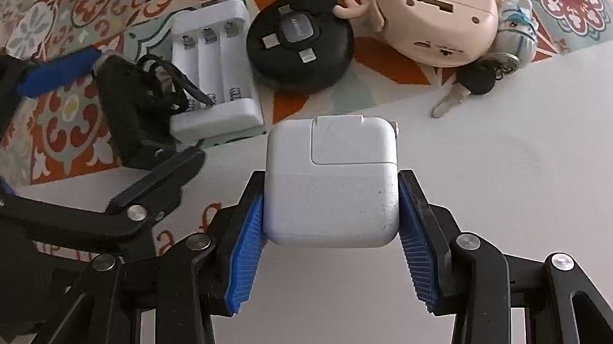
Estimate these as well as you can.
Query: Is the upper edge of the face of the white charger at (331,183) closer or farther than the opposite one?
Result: farther
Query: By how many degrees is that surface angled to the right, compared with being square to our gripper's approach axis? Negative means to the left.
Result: -5
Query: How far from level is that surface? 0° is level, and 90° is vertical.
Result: 1 deg
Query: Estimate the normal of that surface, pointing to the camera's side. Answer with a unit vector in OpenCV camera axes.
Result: (-0.14, -0.21, -0.97)
